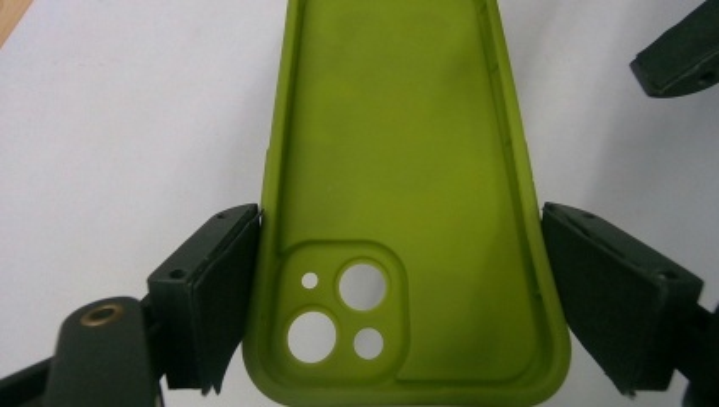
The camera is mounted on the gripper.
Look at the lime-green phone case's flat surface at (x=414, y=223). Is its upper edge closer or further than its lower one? Further.
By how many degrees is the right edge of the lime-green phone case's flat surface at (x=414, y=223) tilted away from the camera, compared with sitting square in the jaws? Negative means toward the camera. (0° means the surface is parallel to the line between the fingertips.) -1
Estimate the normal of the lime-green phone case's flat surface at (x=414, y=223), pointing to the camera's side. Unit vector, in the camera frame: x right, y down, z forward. x=-0.01, y=-0.40, z=-0.92
